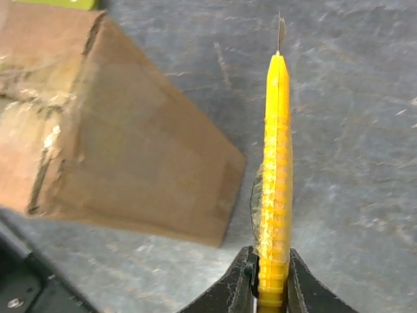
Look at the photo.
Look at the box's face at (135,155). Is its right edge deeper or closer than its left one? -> deeper
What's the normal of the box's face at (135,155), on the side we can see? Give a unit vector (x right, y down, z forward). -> [0.86, 0.18, -0.48]
